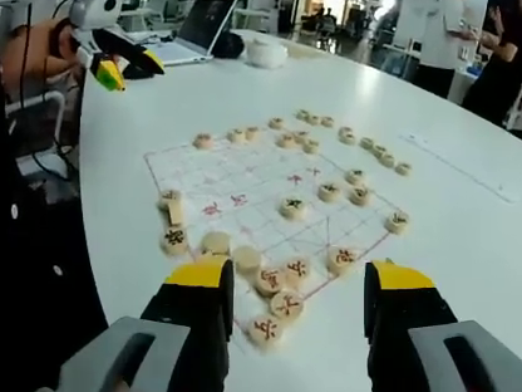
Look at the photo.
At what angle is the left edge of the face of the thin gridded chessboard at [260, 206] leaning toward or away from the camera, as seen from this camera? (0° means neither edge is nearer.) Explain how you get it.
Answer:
Normal (right, down, forward): x=0.09, y=-0.75, z=-0.66
Result: 7° toward.
